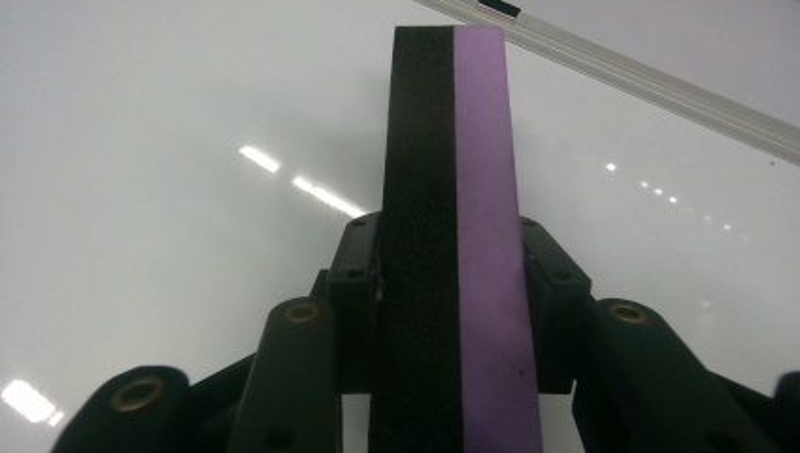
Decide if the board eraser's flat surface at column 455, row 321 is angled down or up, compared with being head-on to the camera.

Up.

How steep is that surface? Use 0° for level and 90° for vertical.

5°.

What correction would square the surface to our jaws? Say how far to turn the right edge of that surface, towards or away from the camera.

0°.

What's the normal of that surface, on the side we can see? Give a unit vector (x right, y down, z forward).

(0.01, -0.46, -0.89)

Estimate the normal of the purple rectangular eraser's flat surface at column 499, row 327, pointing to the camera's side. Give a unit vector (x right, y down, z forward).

(0.02, -0.46, -0.89)

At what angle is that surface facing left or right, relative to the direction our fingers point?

Right by 1°.

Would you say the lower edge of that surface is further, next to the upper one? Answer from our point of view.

No.

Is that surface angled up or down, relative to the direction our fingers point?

Up.

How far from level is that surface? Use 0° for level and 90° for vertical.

4°.

